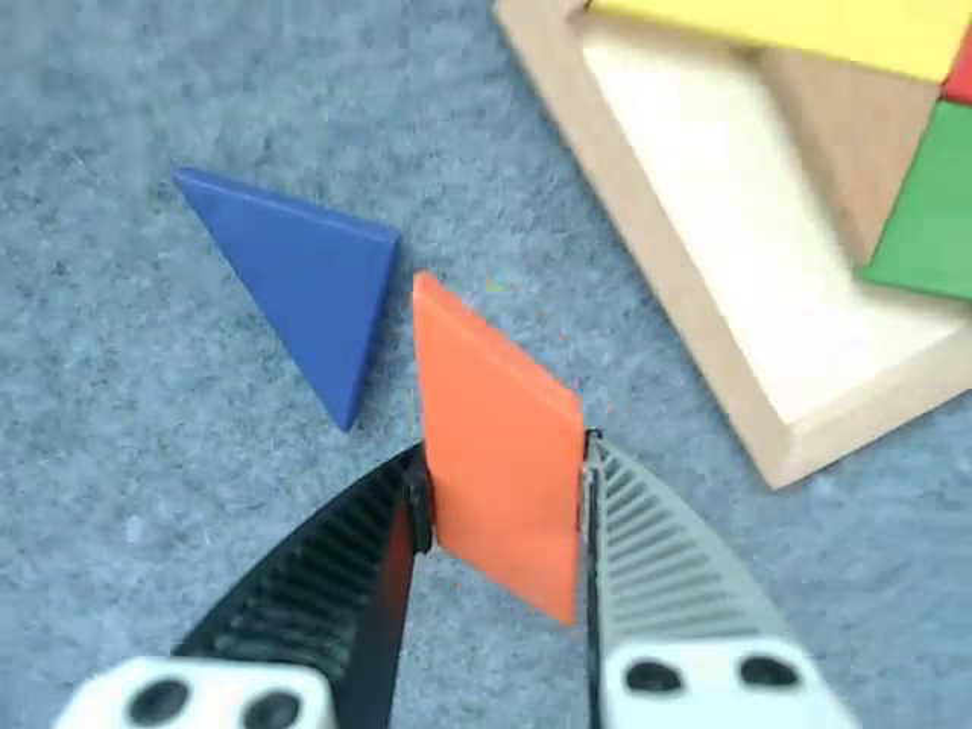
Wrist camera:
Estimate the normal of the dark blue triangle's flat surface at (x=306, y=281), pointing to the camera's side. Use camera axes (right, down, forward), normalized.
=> (0.00, 0.35, -0.94)
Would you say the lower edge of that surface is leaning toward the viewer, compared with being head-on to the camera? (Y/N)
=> N
